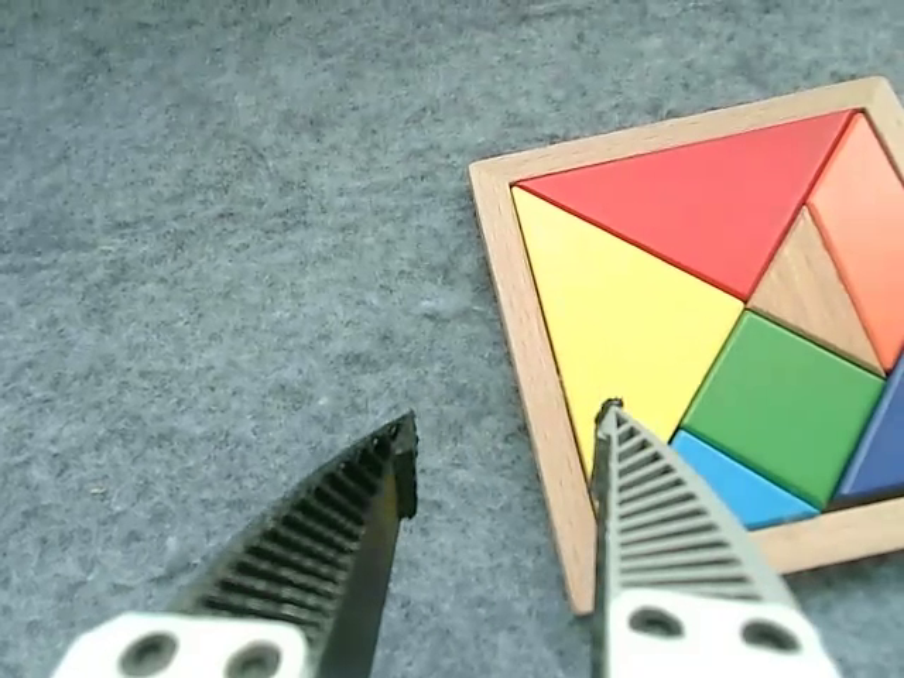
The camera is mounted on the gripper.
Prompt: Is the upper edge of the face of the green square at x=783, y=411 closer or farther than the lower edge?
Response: Farther.

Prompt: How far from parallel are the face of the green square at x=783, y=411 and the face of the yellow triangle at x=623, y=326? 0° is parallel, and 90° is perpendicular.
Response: 1°.

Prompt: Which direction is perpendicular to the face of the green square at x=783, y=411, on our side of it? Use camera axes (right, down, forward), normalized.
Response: x=-0.12, y=-0.35, z=-0.93

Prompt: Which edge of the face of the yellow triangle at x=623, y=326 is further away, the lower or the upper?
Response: Upper.

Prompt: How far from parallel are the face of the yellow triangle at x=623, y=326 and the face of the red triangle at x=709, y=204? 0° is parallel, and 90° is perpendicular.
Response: 1°.

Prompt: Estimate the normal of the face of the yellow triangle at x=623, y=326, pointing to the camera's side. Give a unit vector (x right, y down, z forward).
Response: x=-0.13, y=-0.36, z=-0.92

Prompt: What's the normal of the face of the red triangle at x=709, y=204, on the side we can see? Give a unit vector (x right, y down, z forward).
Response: x=-0.12, y=-0.37, z=-0.92

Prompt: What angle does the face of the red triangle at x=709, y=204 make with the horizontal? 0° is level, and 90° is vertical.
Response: 1°.

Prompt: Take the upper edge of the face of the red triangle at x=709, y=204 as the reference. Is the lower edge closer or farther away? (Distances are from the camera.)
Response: Closer.

